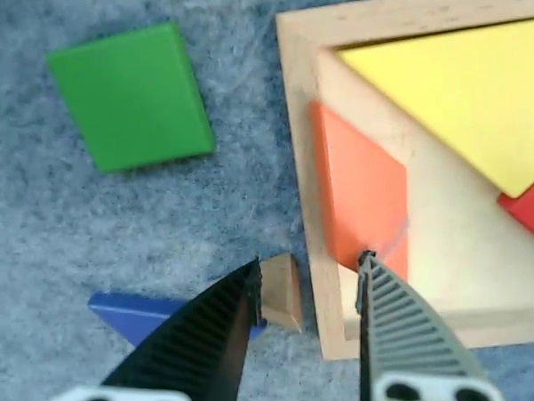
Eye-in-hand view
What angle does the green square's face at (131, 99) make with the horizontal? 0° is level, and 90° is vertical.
2 deg
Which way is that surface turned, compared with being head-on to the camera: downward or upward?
Downward
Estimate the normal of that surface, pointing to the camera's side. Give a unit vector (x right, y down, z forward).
[-0.04, 0.43, -0.90]
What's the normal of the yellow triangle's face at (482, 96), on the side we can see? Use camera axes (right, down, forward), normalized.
[-0.07, 0.42, -0.90]
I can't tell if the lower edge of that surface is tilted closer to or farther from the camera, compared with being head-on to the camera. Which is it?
Farther from the camera
